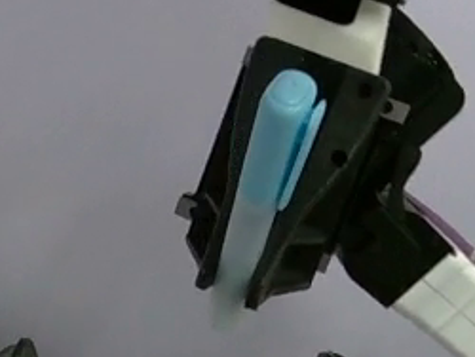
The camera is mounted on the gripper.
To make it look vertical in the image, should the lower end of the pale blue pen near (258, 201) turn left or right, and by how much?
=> turn it 20° right
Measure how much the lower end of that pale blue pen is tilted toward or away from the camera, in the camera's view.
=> 41° away from the camera
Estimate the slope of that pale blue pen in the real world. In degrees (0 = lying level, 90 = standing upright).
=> 51°
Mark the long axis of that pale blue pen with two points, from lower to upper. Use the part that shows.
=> (213, 324) and (306, 73)
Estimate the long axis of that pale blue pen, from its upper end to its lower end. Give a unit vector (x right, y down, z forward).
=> [-0.24, 0.74, 0.62]
